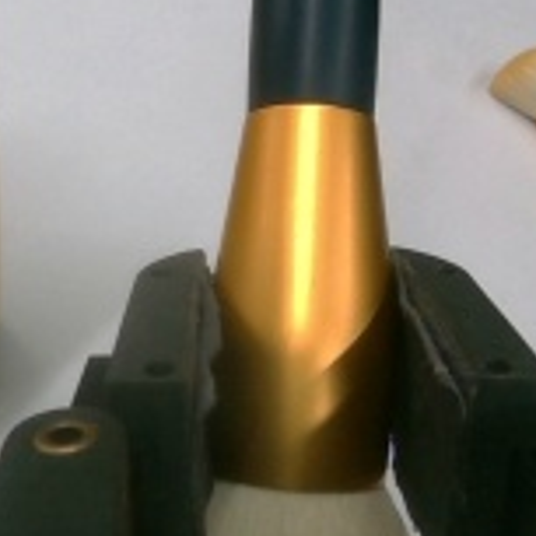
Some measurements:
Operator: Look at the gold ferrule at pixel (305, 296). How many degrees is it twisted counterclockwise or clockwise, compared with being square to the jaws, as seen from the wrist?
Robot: clockwise by 1 degree
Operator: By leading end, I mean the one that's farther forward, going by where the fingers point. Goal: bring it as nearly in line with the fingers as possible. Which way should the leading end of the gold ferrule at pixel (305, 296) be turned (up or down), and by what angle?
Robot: turn it down by 71 degrees
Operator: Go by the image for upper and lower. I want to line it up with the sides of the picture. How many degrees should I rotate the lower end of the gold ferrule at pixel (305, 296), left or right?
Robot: 0 degrees
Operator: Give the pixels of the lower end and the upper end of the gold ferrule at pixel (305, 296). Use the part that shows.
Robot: (304, 489) and (307, 106)
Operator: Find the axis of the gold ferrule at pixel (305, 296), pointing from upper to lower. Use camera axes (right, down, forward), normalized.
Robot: x=-0.01, y=1.00, z=-0.02
